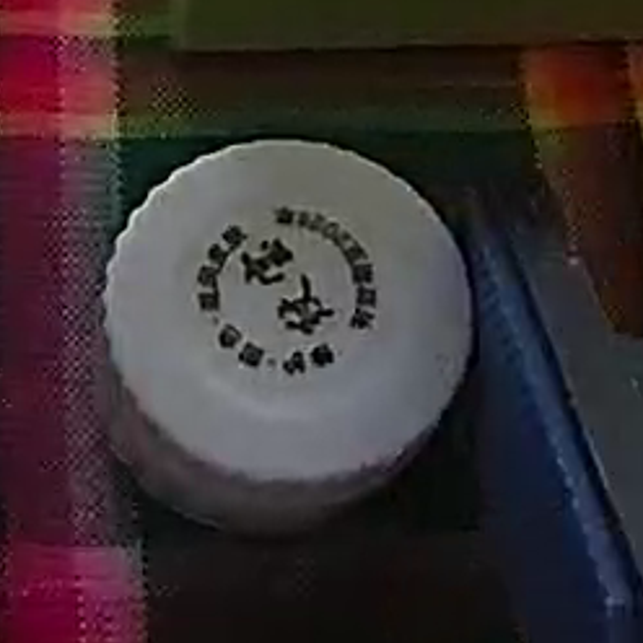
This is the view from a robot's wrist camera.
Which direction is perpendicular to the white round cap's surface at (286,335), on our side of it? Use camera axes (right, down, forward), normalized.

x=0.10, y=-0.20, z=-0.98

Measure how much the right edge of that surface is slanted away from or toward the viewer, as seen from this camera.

Away by 5 degrees

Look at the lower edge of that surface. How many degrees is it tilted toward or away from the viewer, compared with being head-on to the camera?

Toward by 11 degrees

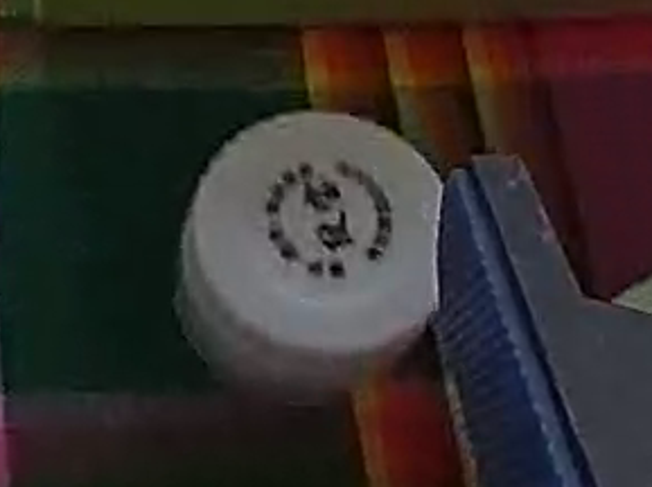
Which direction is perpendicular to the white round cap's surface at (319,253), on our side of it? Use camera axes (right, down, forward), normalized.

x=0.20, y=-0.37, z=-0.91

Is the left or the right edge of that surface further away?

Right

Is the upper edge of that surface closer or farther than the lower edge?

Farther

